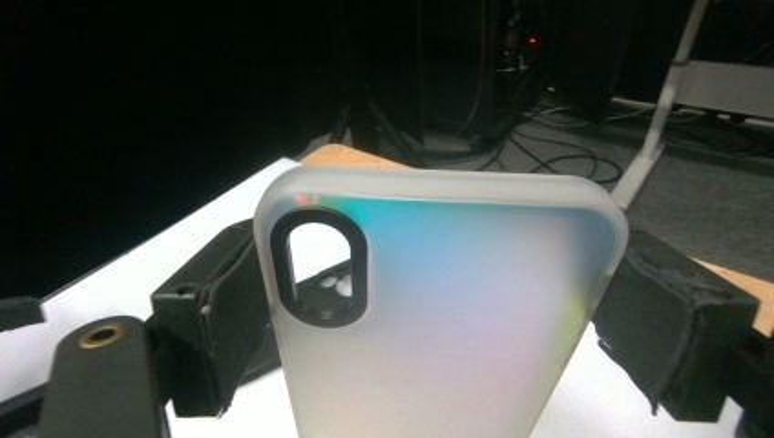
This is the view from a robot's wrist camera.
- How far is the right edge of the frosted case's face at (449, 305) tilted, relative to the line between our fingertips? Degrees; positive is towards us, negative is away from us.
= 2
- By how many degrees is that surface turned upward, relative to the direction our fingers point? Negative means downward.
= -12
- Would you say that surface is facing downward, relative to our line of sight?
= yes
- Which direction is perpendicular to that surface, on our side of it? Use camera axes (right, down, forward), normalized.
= x=-0.03, y=0.50, z=-0.86
